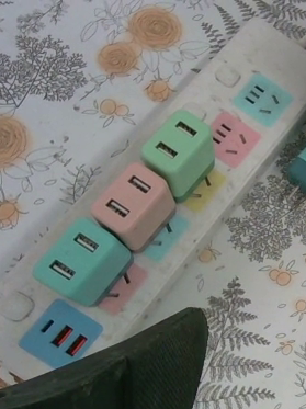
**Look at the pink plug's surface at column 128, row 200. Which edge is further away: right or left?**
Left.

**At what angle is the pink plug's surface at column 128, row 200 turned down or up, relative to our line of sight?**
Up by 21 degrees.

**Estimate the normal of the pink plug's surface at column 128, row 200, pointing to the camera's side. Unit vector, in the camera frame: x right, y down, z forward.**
(-0.16, -0.35, -0.92)

